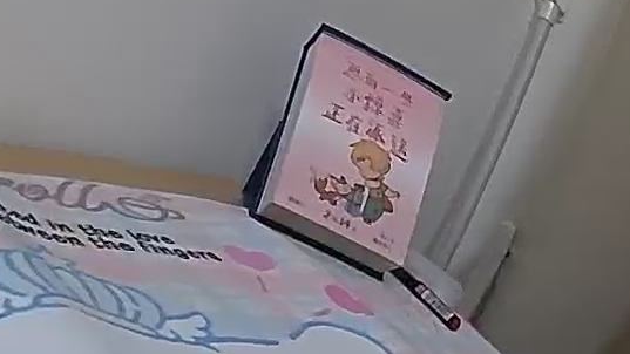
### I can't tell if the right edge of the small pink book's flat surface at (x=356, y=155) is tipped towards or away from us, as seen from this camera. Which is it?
Away

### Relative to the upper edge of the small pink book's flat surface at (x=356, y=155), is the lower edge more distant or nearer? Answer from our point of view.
Nearer

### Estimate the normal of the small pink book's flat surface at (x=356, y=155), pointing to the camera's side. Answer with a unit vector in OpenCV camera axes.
(0.32, -0.21, -0.92)

